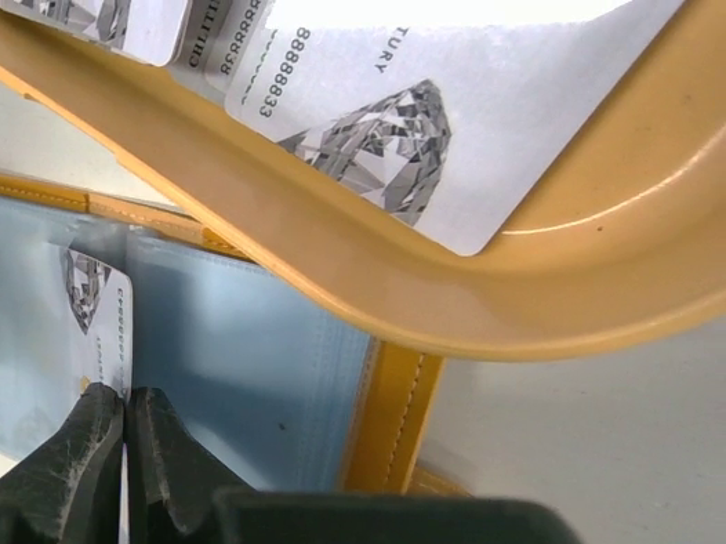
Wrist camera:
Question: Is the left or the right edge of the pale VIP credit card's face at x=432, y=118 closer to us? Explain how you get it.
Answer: Normal (right, down, forward): (-0.31, 0.23, -0.92)
Result: The right edge

